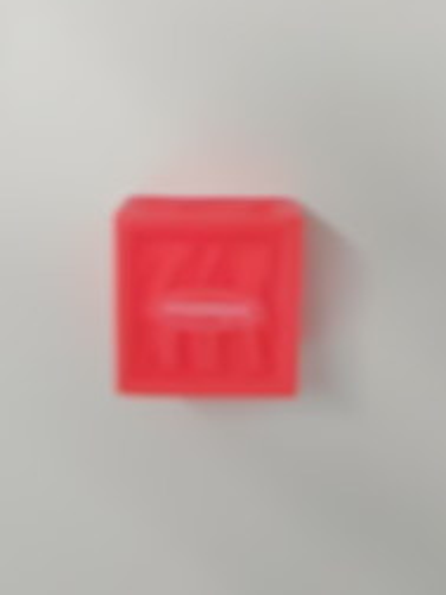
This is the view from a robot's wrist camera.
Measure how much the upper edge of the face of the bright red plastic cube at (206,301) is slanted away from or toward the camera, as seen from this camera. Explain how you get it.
Normal (right, down, forward): x=0.03, y=0.12, z=-0.99
Result: 7 degrees toward the camera
